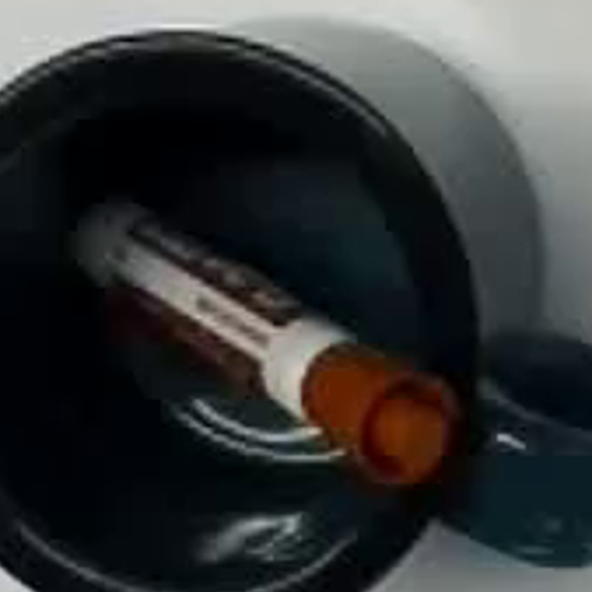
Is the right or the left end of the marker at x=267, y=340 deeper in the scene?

left

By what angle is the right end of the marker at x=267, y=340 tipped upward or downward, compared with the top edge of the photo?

32 deg down

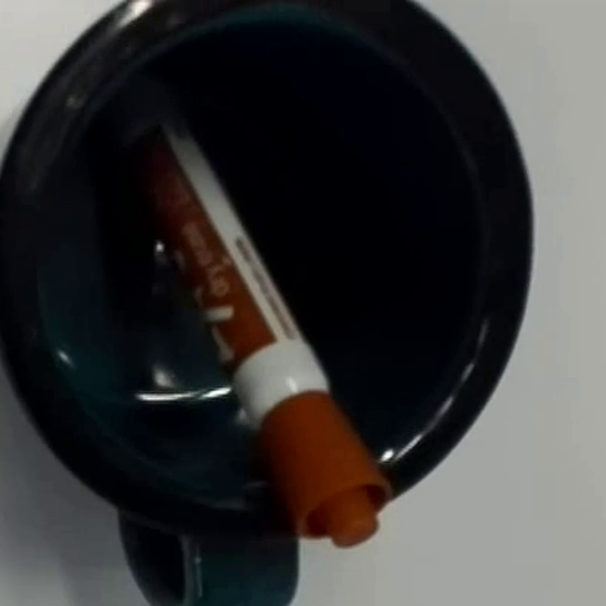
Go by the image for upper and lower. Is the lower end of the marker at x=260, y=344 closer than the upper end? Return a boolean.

true

